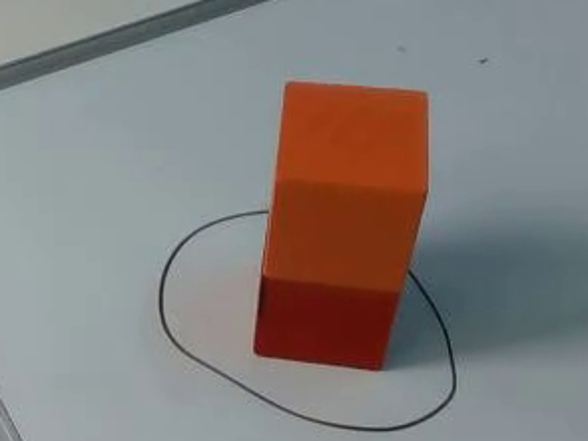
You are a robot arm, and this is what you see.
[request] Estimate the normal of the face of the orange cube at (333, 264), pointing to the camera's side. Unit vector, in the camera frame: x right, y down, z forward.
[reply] [-0.11, 0.71, -0.69]
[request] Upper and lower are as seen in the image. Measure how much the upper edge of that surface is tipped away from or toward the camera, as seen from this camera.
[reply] 48° toward
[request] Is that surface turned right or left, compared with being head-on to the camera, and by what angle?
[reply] 7° left
